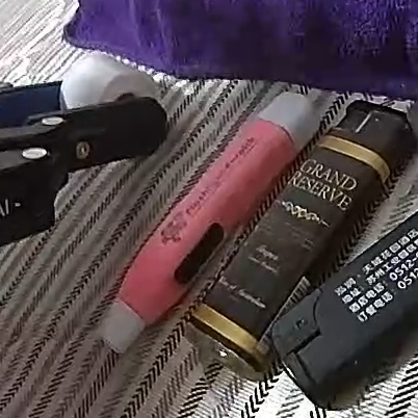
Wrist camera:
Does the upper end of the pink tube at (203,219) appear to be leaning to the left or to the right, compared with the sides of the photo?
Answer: right
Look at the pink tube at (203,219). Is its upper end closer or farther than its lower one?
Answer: farther
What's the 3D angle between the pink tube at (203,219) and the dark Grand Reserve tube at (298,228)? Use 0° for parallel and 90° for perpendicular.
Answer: 3 degrees
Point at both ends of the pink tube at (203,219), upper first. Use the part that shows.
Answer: (310,100) and (107,344)
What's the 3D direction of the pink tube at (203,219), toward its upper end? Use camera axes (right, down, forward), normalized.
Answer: x=0.66, y=-0.72, z=0.19
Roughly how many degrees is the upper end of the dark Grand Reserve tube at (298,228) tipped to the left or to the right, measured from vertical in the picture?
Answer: 38 degrees right
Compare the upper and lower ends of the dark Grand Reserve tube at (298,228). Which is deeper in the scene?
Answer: upper
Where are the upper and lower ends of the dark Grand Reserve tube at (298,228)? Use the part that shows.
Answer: (397,109) and (207,351)
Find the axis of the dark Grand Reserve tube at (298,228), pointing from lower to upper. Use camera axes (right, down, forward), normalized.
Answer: x=0.65, y=-0.72, z=0.23
